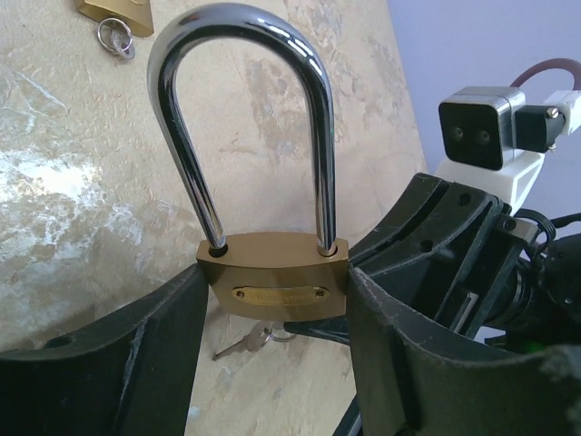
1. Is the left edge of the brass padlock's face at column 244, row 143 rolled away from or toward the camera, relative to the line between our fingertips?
Toward
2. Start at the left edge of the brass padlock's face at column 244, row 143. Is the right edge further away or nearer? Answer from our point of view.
Further away
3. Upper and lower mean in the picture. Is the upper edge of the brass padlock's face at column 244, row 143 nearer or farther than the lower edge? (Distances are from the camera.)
Farther
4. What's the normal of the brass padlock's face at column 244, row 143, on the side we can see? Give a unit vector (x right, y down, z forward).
(0.78, -0.14, -0.61)
